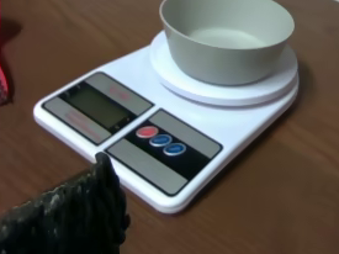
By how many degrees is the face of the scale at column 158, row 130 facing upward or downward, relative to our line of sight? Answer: 43° upward
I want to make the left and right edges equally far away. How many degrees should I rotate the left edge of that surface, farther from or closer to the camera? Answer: turn it 8° closer to the camera
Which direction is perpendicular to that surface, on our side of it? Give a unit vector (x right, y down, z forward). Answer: [-0.08, -0.68, -0.73]
